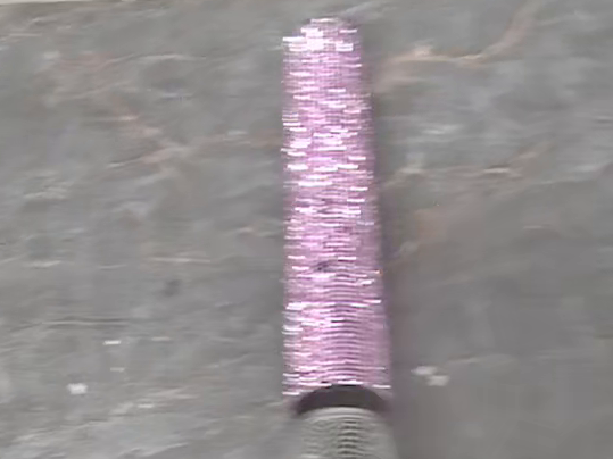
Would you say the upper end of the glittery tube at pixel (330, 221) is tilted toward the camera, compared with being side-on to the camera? nope
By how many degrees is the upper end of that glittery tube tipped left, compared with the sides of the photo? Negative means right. 2
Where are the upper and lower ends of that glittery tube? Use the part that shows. (323, 20) and (337, 398)
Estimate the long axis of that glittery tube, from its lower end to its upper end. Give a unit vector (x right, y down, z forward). (-0.02, -0.79, 0.61)
